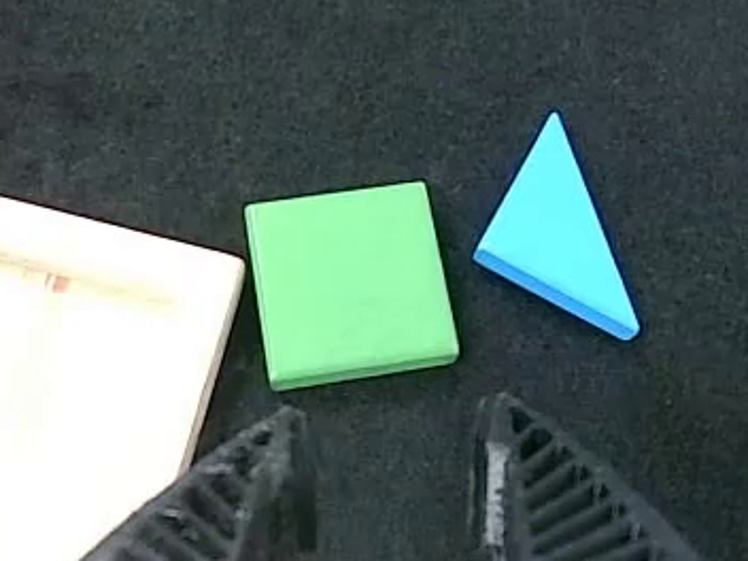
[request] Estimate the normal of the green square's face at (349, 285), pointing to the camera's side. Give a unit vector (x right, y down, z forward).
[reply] [0.04, -0.33, -0.94]
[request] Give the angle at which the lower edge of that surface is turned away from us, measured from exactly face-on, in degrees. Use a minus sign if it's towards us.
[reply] -19
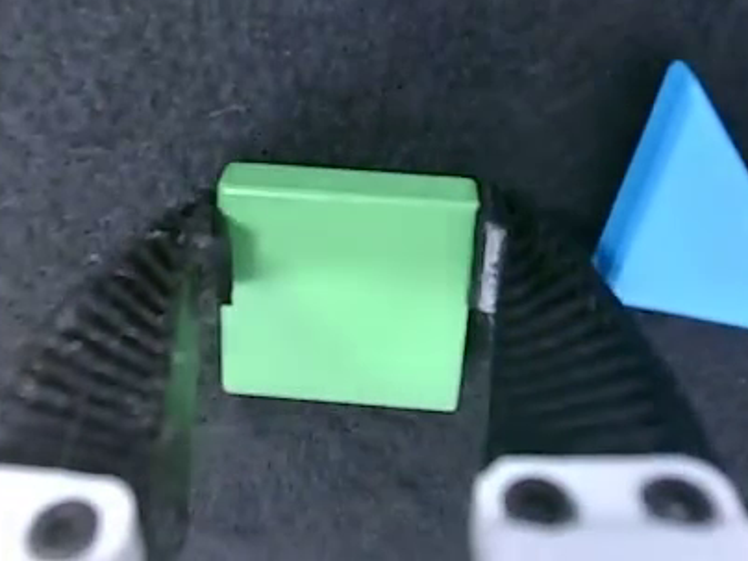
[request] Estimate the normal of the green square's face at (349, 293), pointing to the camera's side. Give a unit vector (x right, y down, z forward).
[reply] [-0.03, 0.59, -0.81]
